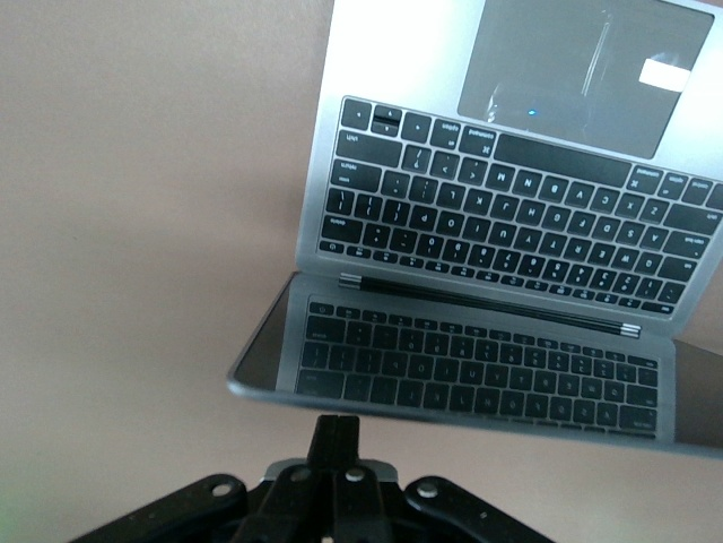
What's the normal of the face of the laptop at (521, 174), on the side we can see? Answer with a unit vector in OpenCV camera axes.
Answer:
x=0.02, y=0.37, z=-0.93
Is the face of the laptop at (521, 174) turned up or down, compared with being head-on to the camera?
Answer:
Down.
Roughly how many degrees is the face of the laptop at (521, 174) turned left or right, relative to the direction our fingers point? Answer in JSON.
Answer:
{"direction": "right", "degrees": 2}
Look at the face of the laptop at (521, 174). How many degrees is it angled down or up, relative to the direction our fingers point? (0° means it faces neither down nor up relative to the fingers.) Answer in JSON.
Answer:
{"direction": "down", "degrees": 17}
